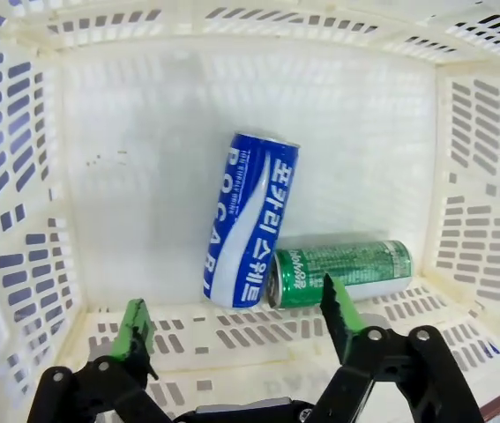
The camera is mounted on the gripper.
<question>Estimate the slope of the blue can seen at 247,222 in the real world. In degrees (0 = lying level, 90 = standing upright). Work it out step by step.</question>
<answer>Ends: upper 267,138; lower 226,307
Axis, lower to upper (right, down, forward): x=0.22, y=-0.95, z=-0.22
Up: x=0.18, y=0.26, z=-0.95
Result: 0°</answer>
